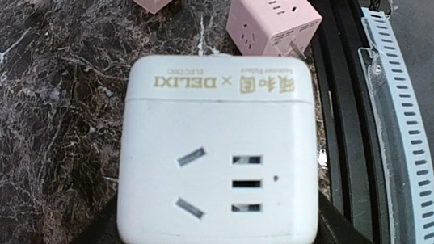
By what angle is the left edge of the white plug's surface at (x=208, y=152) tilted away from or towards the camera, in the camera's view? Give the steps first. Normal (right, down, forward): x=-0.03, y=-0.16, z=-0.99
Result: Away from the camera by 3 degrees.
